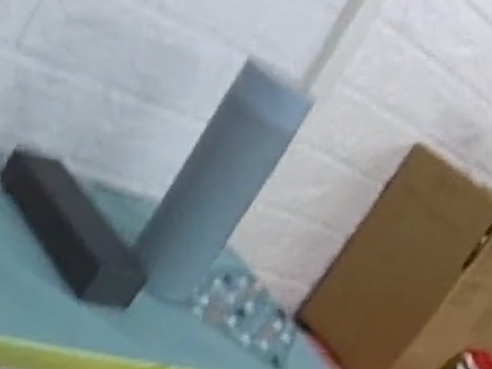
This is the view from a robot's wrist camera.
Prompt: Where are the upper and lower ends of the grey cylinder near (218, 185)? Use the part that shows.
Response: (282, 77) and (151, 291)

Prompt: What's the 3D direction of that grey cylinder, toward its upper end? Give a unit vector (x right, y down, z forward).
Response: [0.53, -0.82, -0.23]

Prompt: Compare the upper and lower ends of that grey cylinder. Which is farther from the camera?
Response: Lower.

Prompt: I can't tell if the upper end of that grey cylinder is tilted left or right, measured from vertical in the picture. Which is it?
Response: Right.

